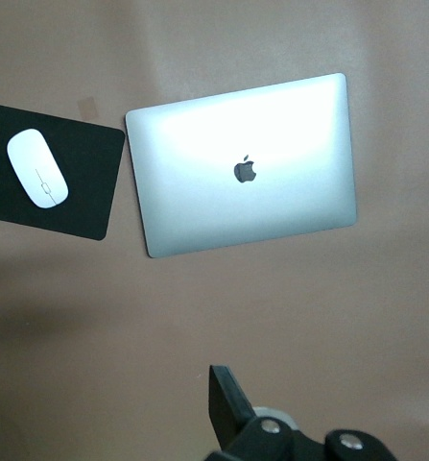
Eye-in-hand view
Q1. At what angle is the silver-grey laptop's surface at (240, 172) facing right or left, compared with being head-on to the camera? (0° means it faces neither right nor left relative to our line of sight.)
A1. right by 16 deg

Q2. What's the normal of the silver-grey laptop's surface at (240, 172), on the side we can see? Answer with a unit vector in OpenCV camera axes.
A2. x=0.21, y=0.16, z=-0.97

